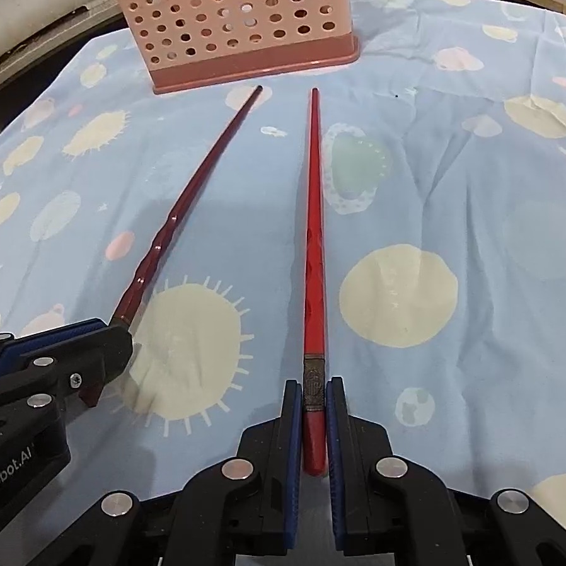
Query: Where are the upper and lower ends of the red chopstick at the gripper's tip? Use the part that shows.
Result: (314, 88) and (314, 476)
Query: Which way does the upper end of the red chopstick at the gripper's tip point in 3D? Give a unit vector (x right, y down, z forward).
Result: x=0.05, y=-0.79, z=0.61
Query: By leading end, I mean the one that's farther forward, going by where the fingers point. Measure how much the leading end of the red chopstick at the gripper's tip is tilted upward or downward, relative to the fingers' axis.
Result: 40 deg up
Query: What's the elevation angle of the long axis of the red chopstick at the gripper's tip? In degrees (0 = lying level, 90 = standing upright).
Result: 4 deg
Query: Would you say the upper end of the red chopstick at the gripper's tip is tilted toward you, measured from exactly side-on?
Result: no
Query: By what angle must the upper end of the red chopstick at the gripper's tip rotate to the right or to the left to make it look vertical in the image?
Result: 0 deg
